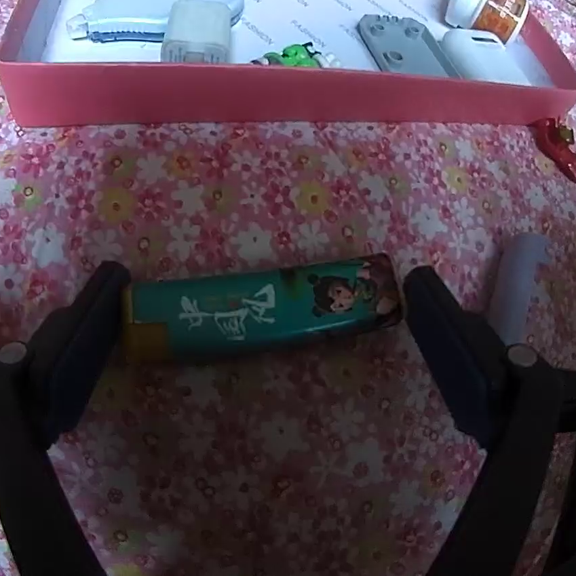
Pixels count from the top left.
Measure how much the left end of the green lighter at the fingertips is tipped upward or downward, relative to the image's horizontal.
8° down
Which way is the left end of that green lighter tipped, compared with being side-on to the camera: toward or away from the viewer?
Toward
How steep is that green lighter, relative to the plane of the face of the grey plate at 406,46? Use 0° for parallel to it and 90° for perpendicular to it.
5°
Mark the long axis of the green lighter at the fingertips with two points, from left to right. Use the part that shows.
120,326 and 398,285
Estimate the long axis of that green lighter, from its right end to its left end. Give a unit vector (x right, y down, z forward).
[-0.97, 0.15, -0.21]
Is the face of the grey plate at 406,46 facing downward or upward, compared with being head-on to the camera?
Up
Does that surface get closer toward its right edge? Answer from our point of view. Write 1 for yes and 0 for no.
0
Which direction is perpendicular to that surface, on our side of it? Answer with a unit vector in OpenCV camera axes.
[0.26, -0.24, -0.93]
